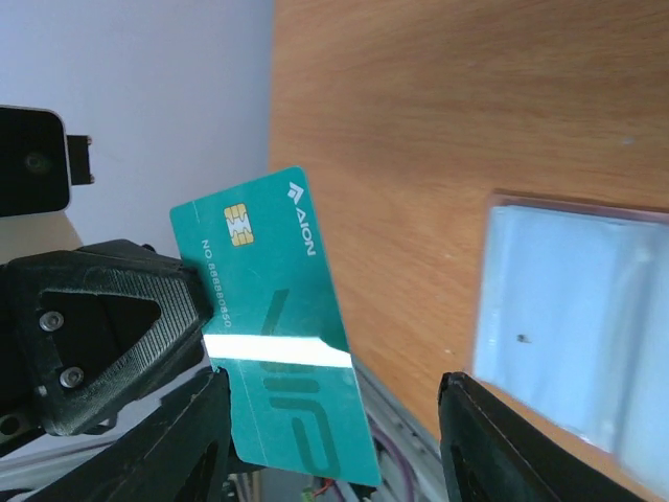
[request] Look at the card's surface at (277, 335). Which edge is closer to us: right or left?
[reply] Right.
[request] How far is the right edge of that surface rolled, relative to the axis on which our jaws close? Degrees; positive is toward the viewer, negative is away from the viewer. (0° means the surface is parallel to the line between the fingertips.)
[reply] 24
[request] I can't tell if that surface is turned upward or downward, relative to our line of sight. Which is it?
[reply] Down.
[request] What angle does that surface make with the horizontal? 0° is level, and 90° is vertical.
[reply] 39°.
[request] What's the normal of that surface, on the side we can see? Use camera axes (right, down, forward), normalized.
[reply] (-0.41, 0.22, -0.88)
